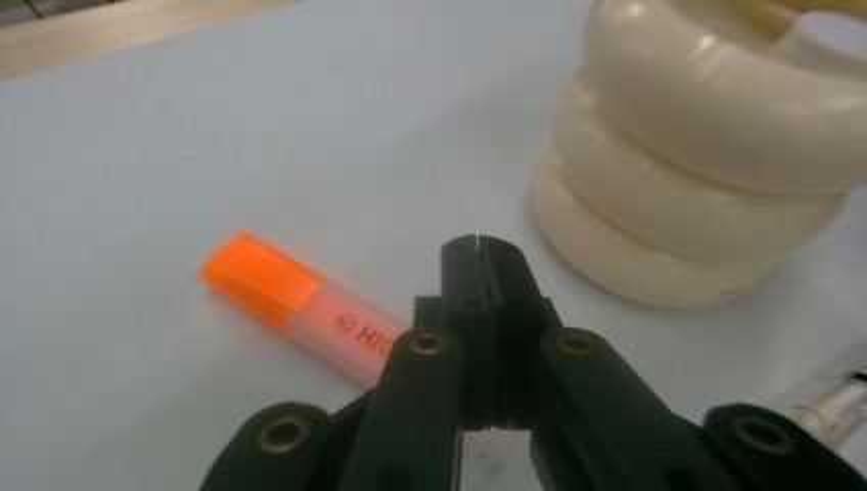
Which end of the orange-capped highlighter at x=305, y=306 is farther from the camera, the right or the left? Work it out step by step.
Ends: right x=390, y=357; left x=214, y=252
Axis, left to right (right, down, forward): x=0.87, y=0.44, z=-0.24
Result: The left end

